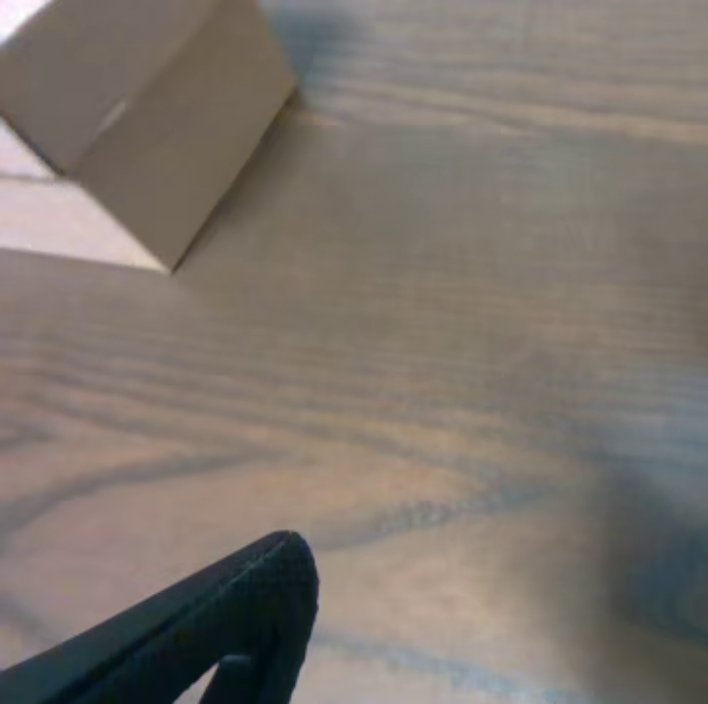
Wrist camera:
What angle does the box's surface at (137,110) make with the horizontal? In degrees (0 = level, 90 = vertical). 88 degrees
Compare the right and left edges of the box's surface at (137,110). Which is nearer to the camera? the left edge
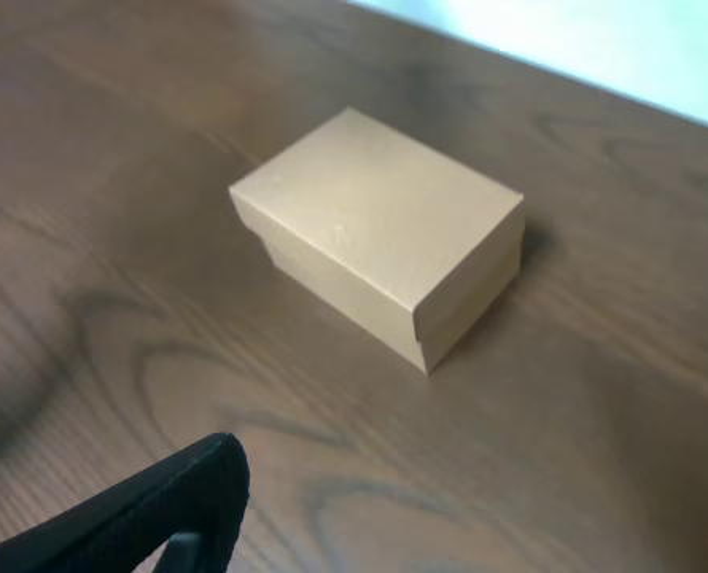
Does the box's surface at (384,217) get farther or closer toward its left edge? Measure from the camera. farther
